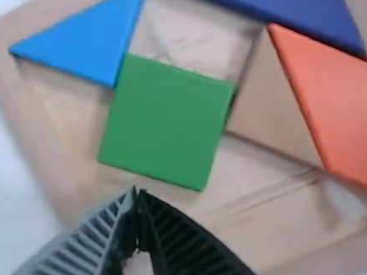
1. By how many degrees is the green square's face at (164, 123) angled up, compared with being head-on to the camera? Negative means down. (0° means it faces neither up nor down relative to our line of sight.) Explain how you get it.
Normal (right, down, forward): (0.04, 0.11, -0.99)
Result: -4
